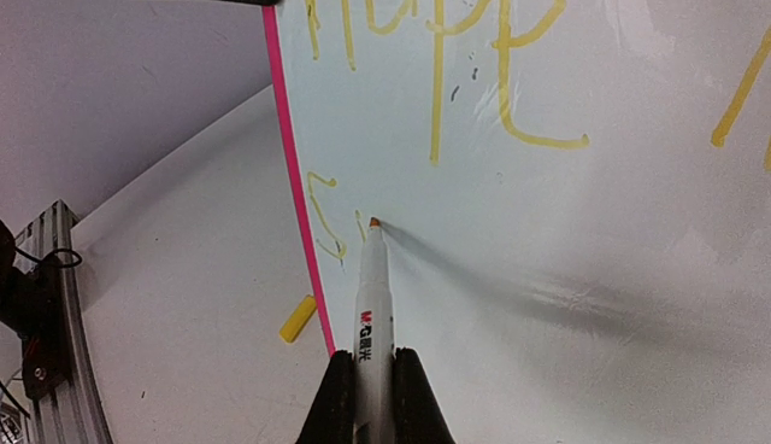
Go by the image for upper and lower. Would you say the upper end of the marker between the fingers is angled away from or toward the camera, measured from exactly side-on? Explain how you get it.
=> Ends: upper x=374, y=218; lower x=373, y=443
Axis, lower to upper (right, down, forward): [-0.02, -0.56, 0.83]
Result: away
